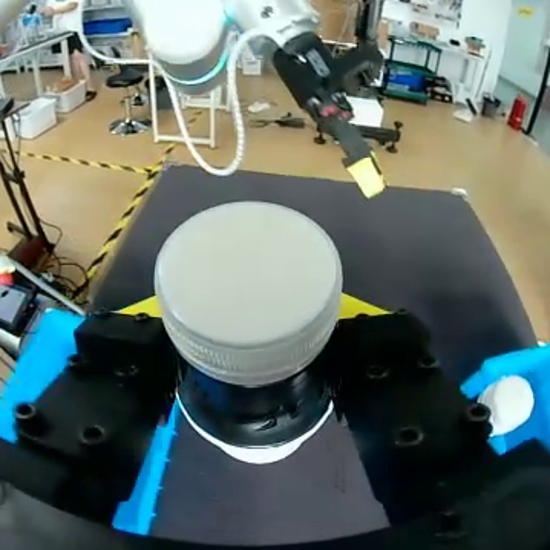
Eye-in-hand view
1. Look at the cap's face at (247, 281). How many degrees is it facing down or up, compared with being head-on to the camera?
Up by 27°
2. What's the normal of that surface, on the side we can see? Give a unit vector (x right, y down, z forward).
(0.05, -0.47, -0.88)
